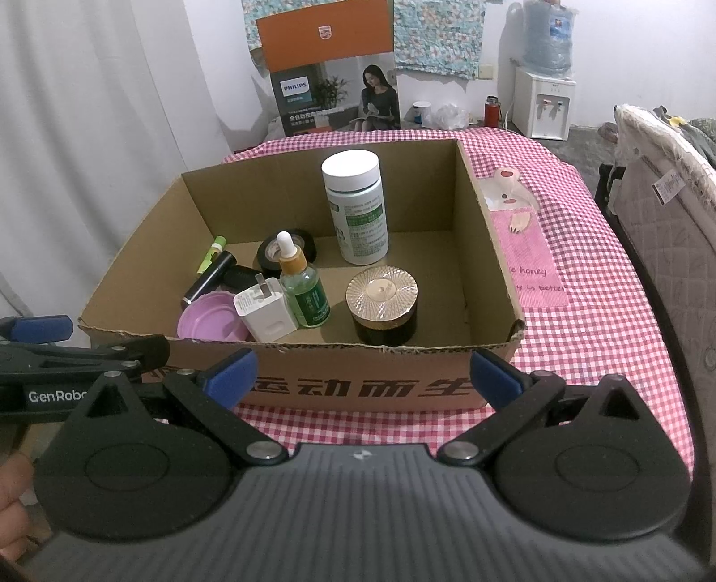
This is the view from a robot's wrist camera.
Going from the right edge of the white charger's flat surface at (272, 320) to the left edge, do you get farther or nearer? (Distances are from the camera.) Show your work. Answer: Normal (right, down, forward): x=0.48, y=0.60, z=-0.64
Result: nearer
